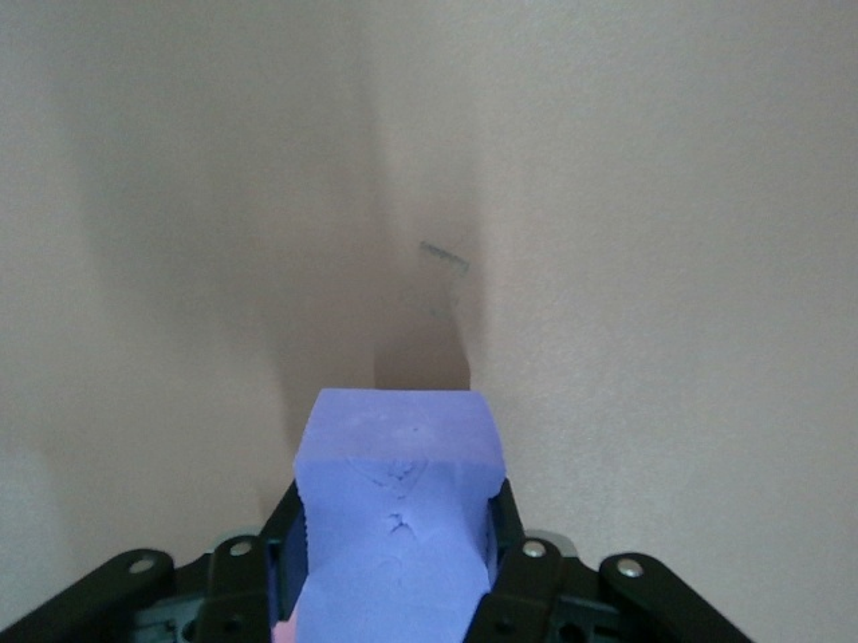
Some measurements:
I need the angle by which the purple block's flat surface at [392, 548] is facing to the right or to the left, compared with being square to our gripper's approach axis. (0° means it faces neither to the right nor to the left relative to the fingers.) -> right by 4 degrees
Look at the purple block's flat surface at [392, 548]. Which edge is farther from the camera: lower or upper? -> lower
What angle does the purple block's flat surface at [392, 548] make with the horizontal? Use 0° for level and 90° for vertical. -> 6 degrees
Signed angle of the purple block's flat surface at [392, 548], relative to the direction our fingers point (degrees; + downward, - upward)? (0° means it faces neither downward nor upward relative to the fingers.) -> 5
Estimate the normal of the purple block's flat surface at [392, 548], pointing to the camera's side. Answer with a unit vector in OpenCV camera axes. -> x=0.05, y=0.16, z=-0.99
